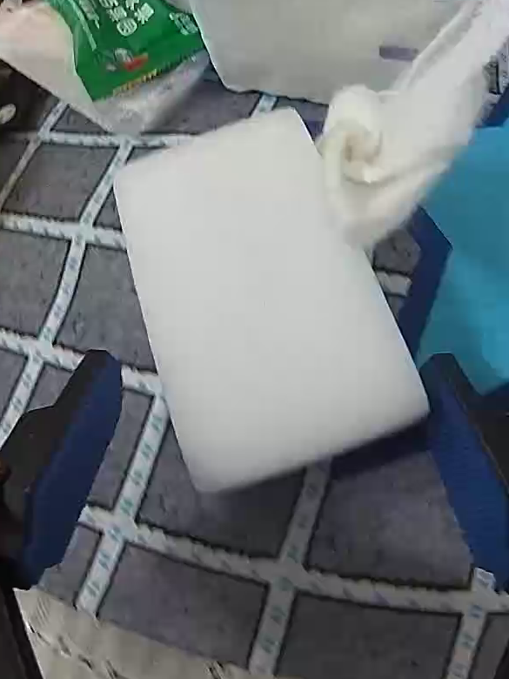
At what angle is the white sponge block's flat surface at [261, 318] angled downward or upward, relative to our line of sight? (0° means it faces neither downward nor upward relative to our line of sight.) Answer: 13 deg up
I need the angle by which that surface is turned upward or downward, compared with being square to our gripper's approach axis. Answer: 38 deg up
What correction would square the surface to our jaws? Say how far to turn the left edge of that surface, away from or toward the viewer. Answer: Turn it 5 deg toward the viewer
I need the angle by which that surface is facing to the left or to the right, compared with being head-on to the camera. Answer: 6 deg left
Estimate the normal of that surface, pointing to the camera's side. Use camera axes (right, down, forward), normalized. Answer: (-0.11, -0.19, -0.98)
